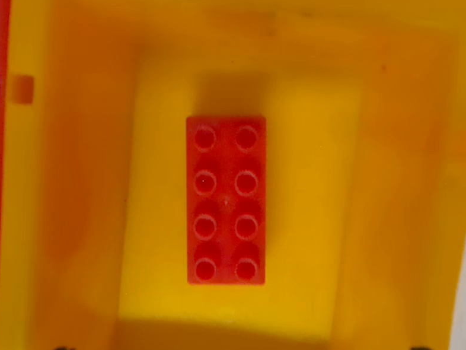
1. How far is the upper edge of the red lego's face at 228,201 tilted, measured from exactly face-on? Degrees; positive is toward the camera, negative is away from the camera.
12
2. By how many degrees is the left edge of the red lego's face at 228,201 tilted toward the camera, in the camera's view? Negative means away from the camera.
-2
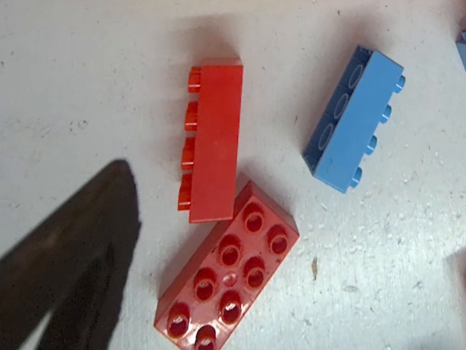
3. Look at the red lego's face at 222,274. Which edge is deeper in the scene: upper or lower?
Lower
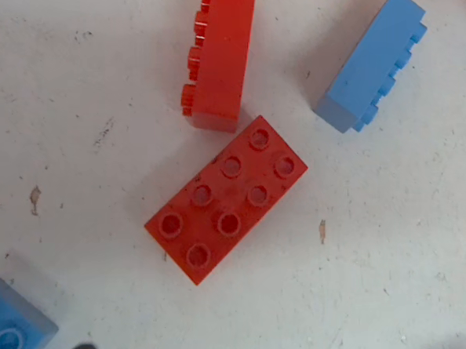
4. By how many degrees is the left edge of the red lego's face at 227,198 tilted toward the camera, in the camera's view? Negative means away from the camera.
2
